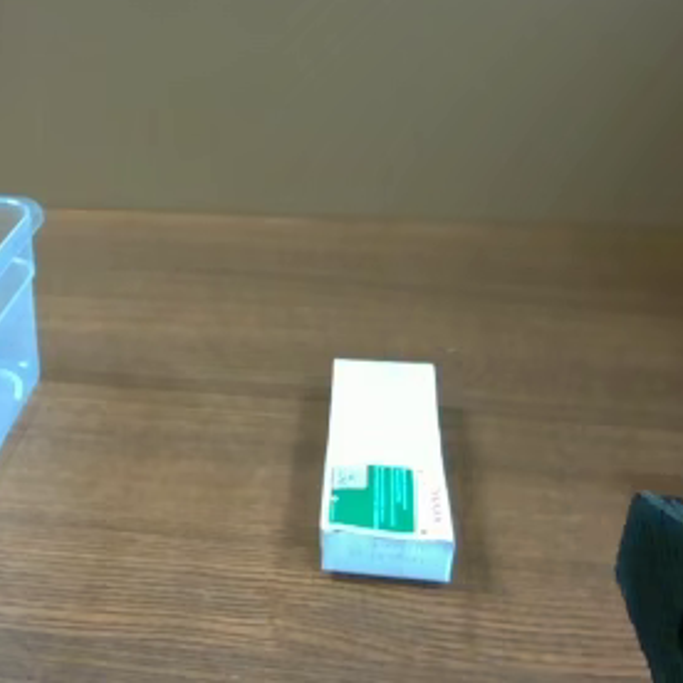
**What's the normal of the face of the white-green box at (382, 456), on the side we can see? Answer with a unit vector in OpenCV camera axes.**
[0.04, -0.84, -0.54]

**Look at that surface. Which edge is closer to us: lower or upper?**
Lower

